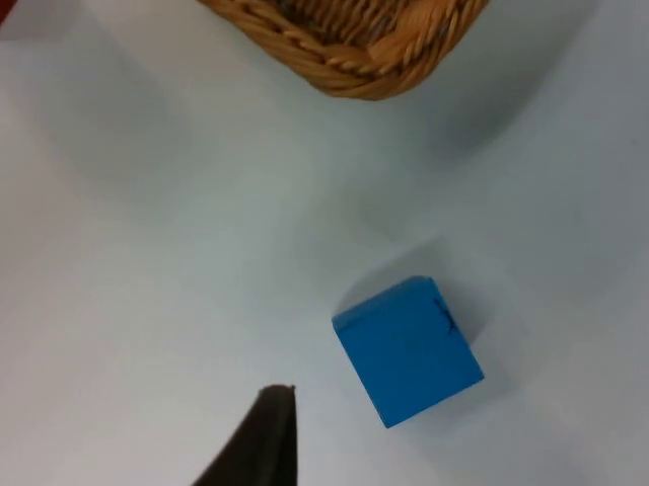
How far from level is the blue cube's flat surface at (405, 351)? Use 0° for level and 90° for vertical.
0 degrees.
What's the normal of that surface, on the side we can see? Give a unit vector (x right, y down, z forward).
(0.00, -0.06, -1.00)
